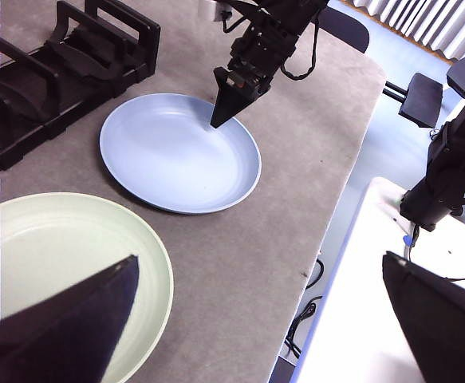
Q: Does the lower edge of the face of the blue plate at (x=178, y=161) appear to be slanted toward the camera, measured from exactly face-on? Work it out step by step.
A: Normal (right, down, forward): [0.28, -0.58, -0.76]
Result: Yes
